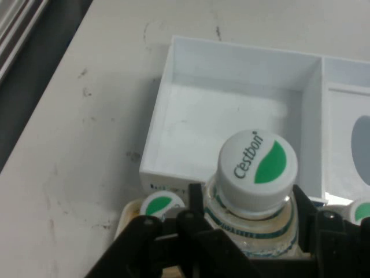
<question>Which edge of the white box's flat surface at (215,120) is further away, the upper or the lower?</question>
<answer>The upper edge.</answer>
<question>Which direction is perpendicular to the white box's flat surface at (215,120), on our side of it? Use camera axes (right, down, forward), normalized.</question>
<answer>x=0.02, y=-0.45, z=-0.89</answer>
